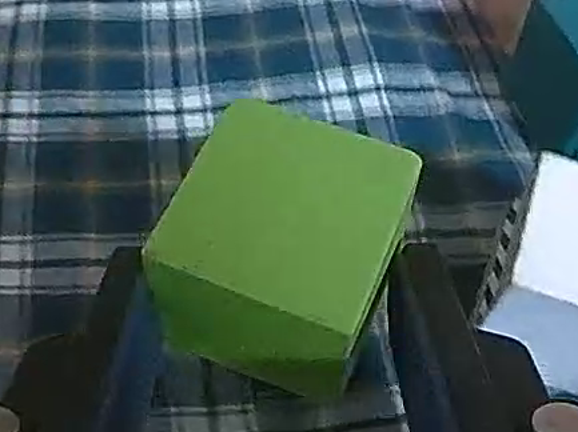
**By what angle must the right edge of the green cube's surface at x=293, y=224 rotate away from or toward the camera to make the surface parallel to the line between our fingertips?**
Turn it 2 deg toward the camera

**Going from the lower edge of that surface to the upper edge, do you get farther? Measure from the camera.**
Yes

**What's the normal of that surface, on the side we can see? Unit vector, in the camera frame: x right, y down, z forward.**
[0.06, -0.43, -0.90]

